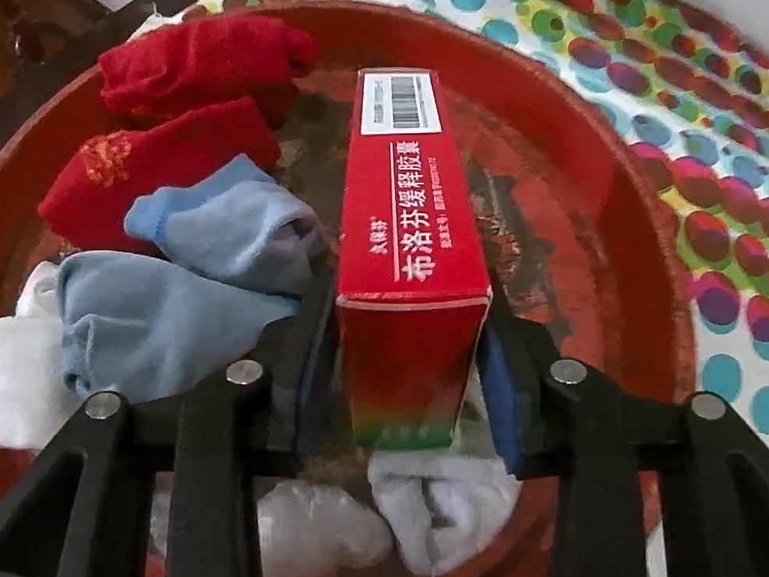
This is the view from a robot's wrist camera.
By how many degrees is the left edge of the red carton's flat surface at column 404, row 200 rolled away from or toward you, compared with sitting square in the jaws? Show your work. Normal (right, down, forward): (-0.10, -0.64, -0.76)
Line between the fingertips: (1.00, 0.01, -0.04)
Result: 5° away from me
